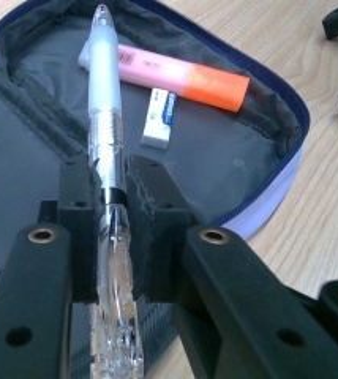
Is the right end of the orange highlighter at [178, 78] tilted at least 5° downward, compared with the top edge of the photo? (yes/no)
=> yes
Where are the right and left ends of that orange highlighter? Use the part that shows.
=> [245, 96] and [114, 61]
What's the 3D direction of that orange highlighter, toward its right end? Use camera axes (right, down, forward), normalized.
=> [0.95, 0.31, 0.04]
